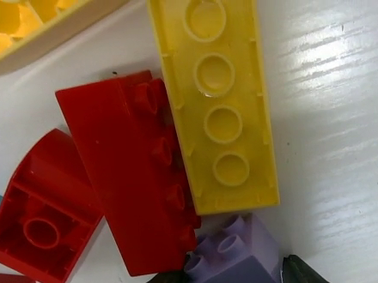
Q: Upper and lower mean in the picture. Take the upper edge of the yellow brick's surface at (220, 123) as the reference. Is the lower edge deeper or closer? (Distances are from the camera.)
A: Deeper.
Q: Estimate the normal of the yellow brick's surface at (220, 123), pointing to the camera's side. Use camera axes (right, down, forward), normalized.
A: x=-0.14, y=0.24, z=-0.96
